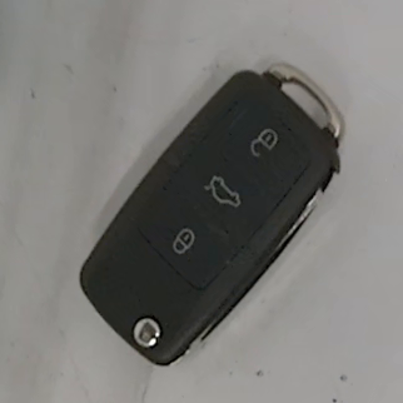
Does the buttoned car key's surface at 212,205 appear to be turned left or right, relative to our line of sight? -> left
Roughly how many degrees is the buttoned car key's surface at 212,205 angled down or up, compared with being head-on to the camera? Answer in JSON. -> {"direction": "up", "degrees": 9}
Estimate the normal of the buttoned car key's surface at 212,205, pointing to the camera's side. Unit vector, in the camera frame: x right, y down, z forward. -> x=-0.28, y=-0.15, z=-0.95
